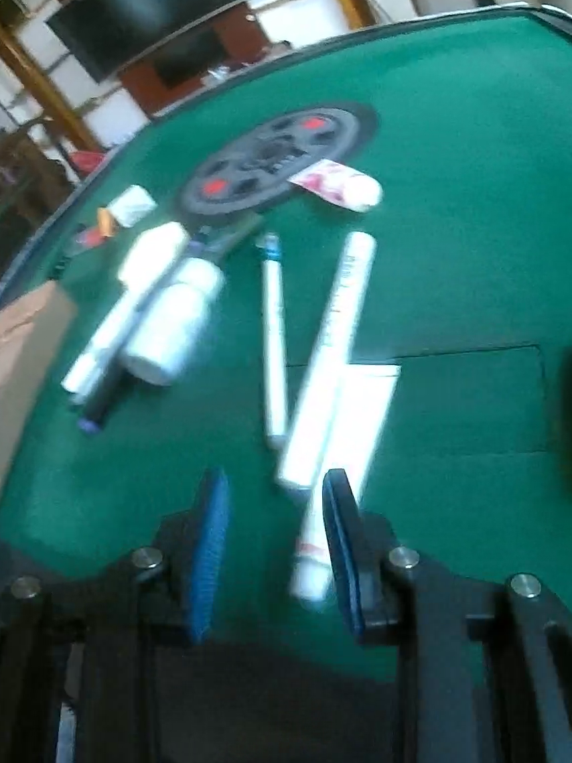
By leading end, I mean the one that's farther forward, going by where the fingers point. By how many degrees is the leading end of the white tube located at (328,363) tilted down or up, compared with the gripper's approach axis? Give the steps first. Ends: upper (362,232); lower (290,492)
Axis, lower to upper (right, down, forward): (0.28, -0.86, 0.42)
Fingers: (-0.02, -0.29, 0.96)
Result: 48° up.
